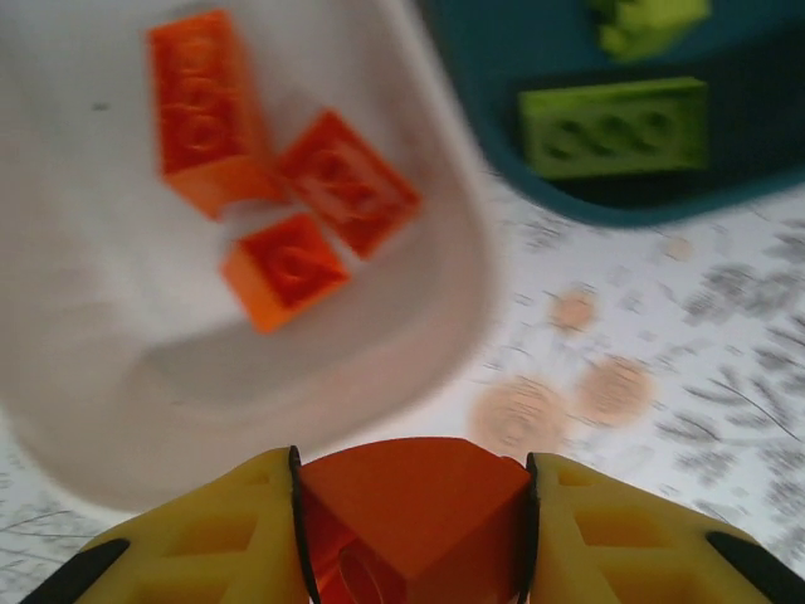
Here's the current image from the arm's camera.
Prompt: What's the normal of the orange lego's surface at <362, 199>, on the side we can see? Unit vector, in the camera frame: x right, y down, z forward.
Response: x=-0.06, y=0.12, z=-0.99

